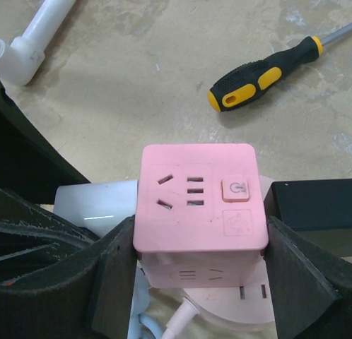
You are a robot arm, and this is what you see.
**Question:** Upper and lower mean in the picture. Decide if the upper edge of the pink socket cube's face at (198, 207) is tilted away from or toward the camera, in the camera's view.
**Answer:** Away.

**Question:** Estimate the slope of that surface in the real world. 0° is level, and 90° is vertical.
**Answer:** 22 degrees.

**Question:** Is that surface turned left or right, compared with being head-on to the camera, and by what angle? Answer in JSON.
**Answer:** {"direction": "left", "degrees": 1}

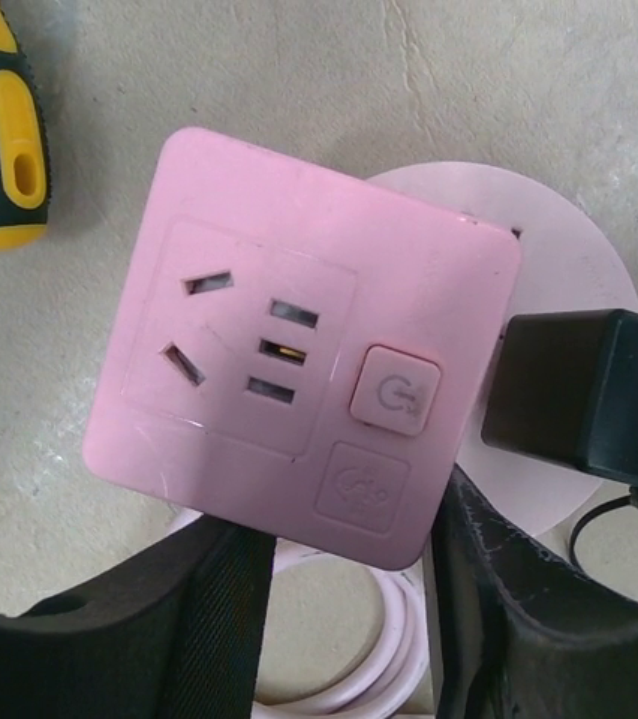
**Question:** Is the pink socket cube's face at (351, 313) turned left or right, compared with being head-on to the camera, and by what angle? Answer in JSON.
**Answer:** {"direction": "left", "degrees": 4}

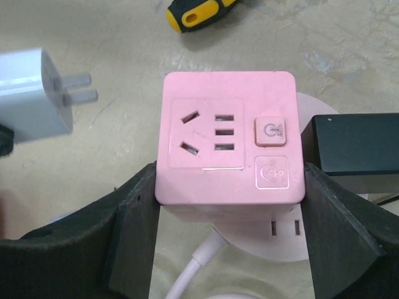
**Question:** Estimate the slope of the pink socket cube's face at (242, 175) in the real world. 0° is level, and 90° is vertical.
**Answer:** 12 degrees.

